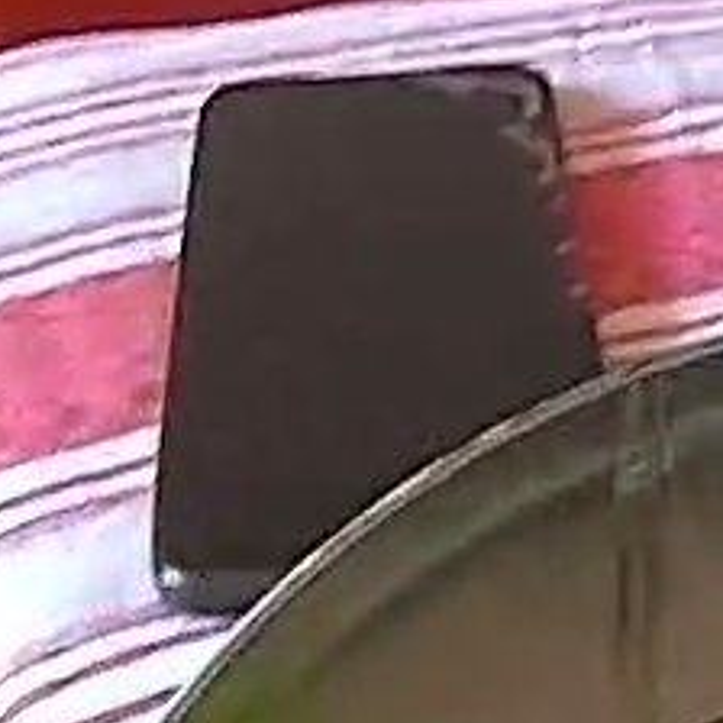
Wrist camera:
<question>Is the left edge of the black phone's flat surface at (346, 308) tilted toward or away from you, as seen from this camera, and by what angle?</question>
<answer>Away by 6°</answer>
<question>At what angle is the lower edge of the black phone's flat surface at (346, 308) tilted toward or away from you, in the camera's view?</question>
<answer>Toward by 57°</answer>
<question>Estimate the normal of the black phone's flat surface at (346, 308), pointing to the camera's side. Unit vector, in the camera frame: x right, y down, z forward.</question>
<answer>x=-0.06, y=-0.82, z=-0.57</answer>
